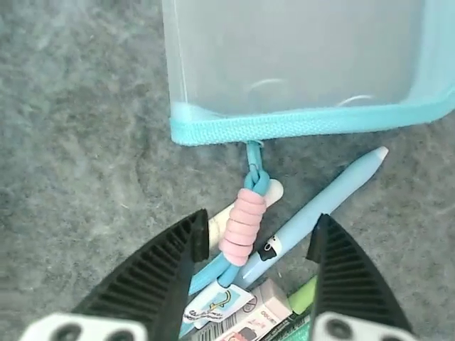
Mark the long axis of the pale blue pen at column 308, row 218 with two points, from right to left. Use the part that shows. column 384, row 146 and column 235, row 285
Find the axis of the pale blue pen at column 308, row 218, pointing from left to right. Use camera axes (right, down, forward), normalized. [0.70, -0.70, -0.11]
